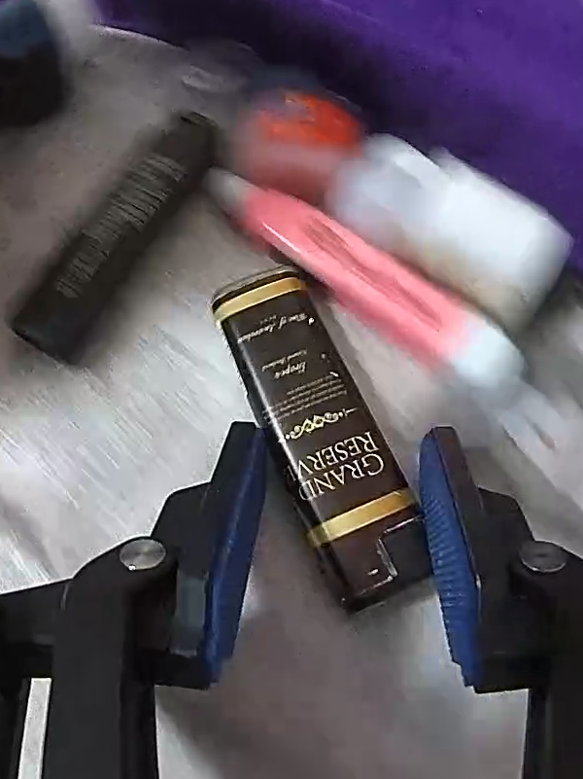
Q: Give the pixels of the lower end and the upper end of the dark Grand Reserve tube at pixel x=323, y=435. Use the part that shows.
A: x=397, y=593 and x=253, y=275
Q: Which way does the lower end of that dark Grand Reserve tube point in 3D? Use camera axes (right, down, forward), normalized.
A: (0.37, 0.85, -0.37)
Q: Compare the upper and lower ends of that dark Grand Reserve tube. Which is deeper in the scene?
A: upper
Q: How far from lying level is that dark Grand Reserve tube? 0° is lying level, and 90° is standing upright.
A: 2°
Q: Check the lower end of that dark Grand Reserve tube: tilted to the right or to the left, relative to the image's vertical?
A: right
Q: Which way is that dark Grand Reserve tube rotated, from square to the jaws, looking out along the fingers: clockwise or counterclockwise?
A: CCW
